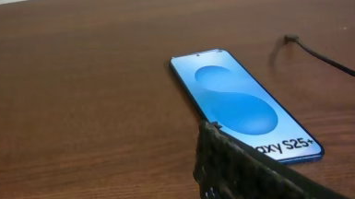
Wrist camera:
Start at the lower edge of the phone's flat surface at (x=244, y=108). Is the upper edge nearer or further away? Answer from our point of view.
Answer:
further away
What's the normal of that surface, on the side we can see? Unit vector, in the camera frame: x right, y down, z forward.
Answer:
[0.06, -0.71, -0.70]
